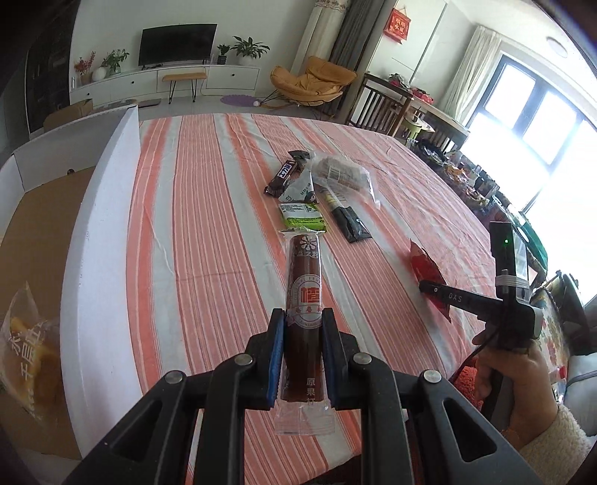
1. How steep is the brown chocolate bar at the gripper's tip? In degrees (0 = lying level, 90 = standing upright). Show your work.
Ends: upper (304, 234); lower (303, 401)
Axis, lower to upper (right, down, forward): (0.02, -0.81, 0.58)
Up: (0.26, -0.64, -0.72)
Result: 6°
